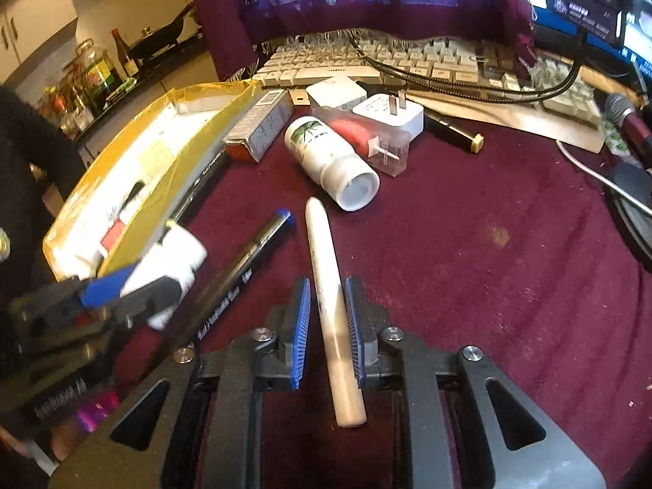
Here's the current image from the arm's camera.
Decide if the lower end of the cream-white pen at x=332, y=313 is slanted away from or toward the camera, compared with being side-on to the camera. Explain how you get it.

Ends: lower x=351, y=428; upper x=315, y=196
Axis, upper to lower (right, down, forward): x=0.13, y=0.79, z=-0.60
Result: toward

